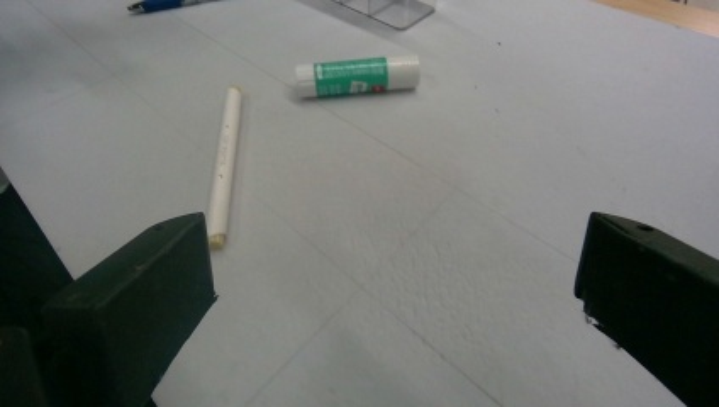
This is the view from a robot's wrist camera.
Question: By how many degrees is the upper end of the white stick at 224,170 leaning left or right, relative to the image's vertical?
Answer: 8 degrees right

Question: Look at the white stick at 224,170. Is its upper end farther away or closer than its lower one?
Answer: Farther away

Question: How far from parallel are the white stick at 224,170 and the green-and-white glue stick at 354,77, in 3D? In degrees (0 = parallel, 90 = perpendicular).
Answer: 89 degrees

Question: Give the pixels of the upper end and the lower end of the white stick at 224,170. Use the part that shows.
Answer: 235,88 and 214,250

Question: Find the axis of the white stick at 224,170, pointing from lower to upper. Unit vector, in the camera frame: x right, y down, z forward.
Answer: (-0.12, -0.80, 0.59)

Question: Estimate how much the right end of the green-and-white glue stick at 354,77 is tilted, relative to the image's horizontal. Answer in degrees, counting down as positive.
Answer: -5

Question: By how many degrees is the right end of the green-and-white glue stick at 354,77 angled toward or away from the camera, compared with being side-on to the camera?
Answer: 3 degrees away

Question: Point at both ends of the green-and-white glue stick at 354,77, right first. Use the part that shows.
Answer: 420,72 and 288,83

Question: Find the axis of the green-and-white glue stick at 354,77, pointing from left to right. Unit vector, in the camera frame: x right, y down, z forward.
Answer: (1.00, -0.09, 0.03)

